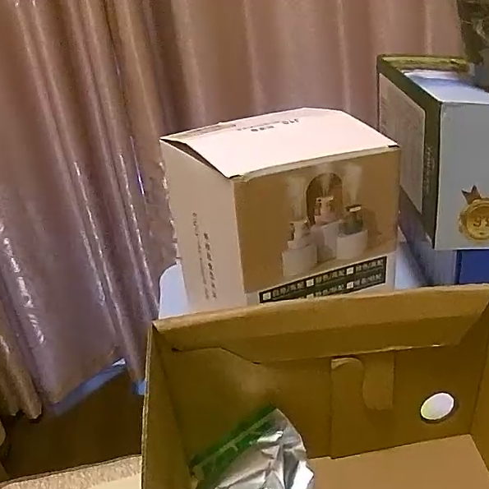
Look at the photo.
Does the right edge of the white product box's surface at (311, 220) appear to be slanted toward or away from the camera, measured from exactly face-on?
away from the camera
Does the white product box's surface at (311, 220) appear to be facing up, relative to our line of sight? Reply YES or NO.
NO
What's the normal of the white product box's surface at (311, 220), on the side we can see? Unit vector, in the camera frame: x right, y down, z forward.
(0.42, 0.36, -0.84)
